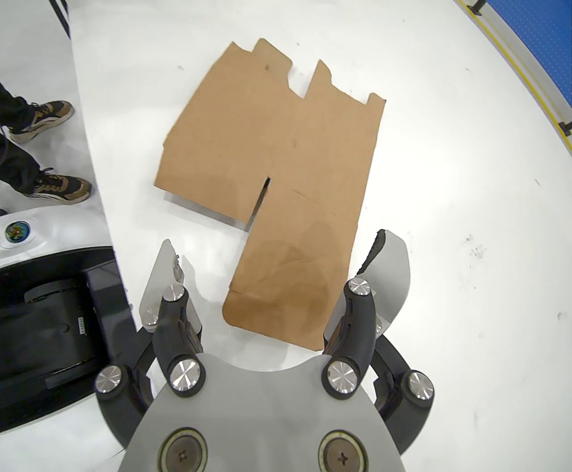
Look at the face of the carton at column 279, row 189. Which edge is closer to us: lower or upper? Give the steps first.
Normal (right, down, forward): (0.30, -0.18, -0.94)
Result: Lower
